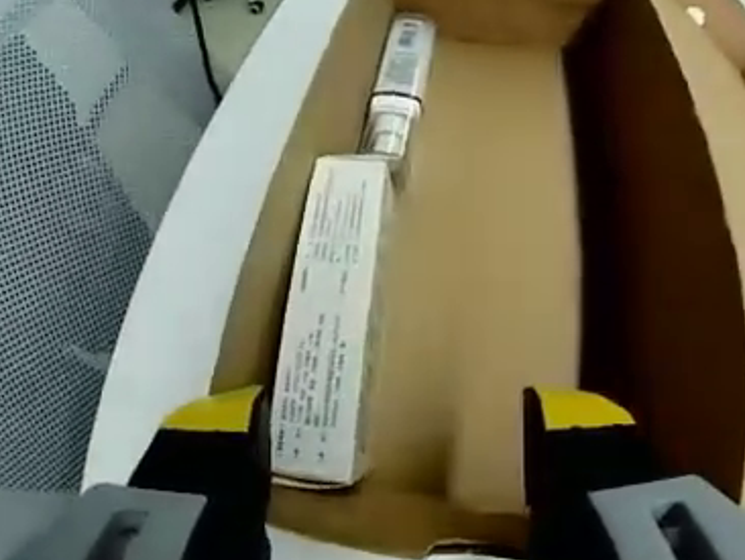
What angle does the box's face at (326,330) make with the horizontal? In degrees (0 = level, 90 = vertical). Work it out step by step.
Normal (right, down, forward): x=-0.06, y=-0.34, z=-0.94
Up: x=-0.11, y=-0.35, z=-0.93
Result: 3°

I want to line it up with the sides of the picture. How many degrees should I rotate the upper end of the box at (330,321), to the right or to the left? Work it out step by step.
Ends: upper (350,155); lower (316,485)
Result: Turn it 6° left

